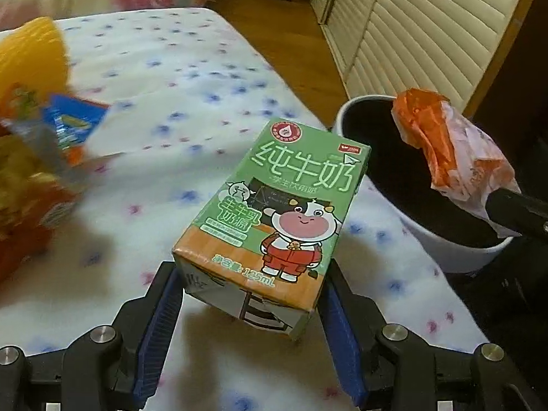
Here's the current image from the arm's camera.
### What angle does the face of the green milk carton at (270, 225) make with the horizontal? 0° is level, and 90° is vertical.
11°

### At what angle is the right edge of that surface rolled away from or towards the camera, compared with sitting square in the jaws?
Towards by 1°

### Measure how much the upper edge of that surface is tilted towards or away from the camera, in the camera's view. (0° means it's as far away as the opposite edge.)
Away by 38°

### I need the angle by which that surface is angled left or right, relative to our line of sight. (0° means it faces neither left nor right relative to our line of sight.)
Right by 3°

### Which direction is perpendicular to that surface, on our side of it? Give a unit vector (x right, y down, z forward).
x=0.05, y=-0.66, z=-0.75

